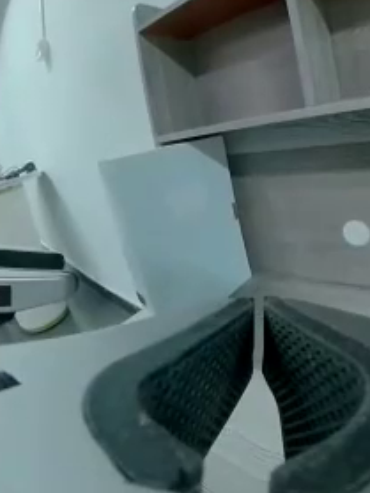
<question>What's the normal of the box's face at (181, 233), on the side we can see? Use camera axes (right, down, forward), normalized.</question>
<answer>[0.58, 0.21, -0.79]</answer>
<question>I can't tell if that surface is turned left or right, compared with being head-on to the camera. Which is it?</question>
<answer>Right.</answer>
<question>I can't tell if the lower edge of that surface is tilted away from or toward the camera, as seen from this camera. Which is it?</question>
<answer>Away.</answer>
